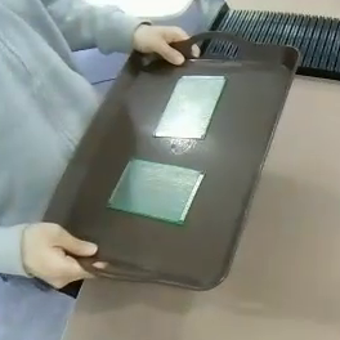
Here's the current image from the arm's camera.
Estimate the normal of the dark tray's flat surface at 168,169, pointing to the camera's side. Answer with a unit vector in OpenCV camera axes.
x=-0.37, y=-0.53, z=-0.76
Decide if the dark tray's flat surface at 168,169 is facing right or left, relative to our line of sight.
Left
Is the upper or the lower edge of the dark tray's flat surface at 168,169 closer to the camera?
The lower edge
